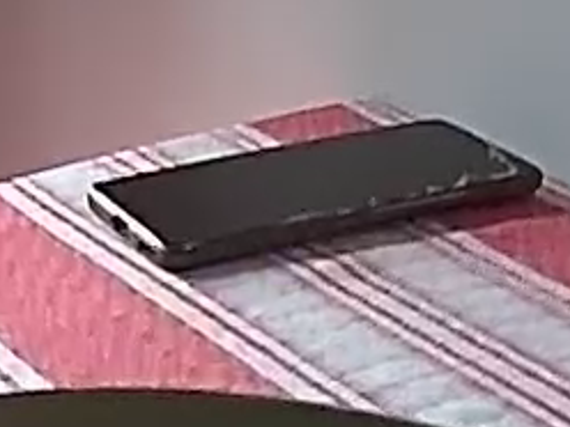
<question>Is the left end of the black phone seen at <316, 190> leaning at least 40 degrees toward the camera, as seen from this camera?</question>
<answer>no</answer>
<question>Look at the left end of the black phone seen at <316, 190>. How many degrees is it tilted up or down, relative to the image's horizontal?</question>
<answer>down by 11 degrees</answer>
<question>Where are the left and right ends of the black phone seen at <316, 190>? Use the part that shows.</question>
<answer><96, 237> and <537, 151></answer>
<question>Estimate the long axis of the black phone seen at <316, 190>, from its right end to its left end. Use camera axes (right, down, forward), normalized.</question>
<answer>x=-0.88, y=0.17, z=-0.44</answer>
